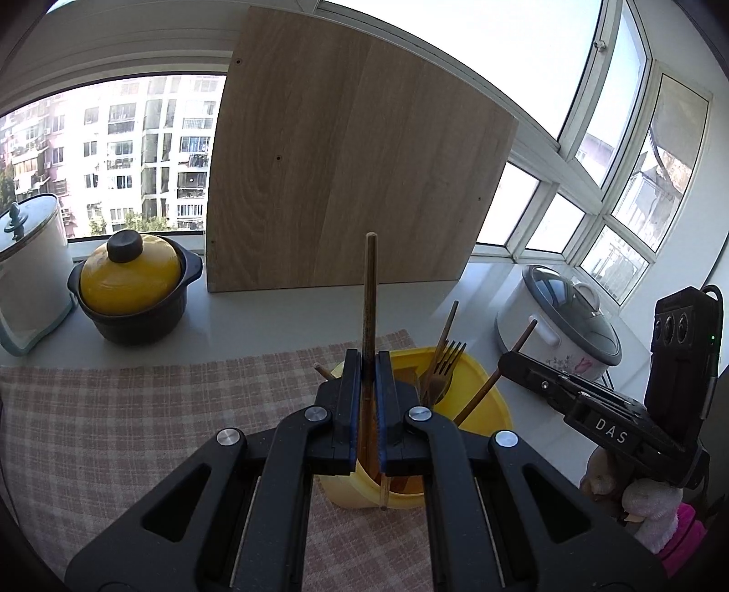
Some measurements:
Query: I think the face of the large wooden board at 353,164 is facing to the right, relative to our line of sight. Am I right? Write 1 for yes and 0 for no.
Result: 1
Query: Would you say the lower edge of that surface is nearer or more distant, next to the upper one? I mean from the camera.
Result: more distant
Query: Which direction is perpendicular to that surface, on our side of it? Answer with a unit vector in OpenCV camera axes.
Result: [0.45, 0.57, -0.69]
